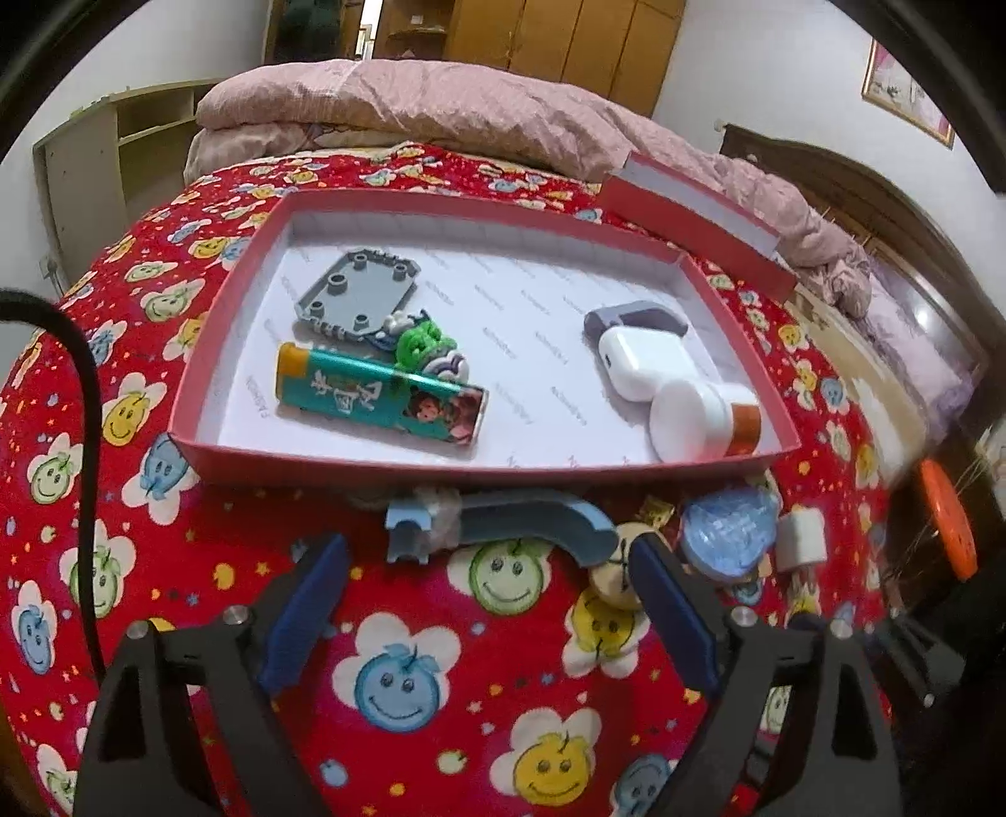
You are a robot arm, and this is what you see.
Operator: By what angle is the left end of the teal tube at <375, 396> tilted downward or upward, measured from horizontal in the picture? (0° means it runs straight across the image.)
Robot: 13° up
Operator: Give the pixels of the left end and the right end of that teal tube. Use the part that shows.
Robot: <273, 372> and <478, 420>
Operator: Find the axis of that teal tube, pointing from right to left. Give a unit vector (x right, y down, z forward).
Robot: x=-0.96, y=-0.24, z=-0.17
